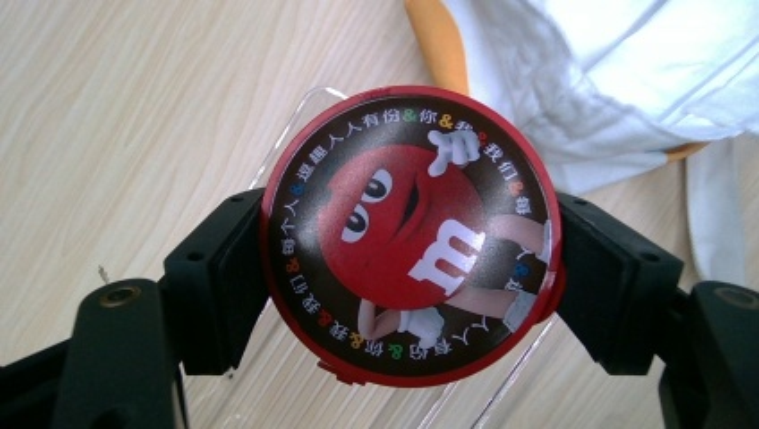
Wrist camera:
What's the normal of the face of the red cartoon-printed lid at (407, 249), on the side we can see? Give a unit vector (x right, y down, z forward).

(-0.12, -0.01, -0.99)

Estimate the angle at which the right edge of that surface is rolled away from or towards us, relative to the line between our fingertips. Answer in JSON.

{"direction": "towards", "degrees": 7}

